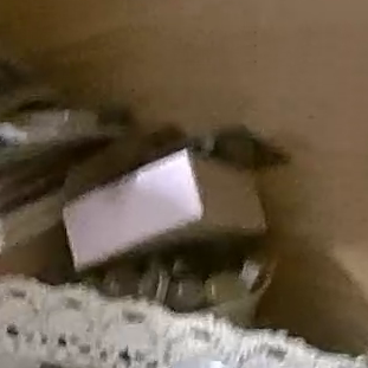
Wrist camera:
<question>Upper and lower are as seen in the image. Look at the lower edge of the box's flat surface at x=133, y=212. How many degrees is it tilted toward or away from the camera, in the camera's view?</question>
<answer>toward by 1 deg</answer>
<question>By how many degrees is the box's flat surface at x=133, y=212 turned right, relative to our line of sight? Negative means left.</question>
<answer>-31</answer>
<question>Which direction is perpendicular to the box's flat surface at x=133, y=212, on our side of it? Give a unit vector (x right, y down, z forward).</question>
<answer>[-0.46, -0.06, -0.88]</answer>
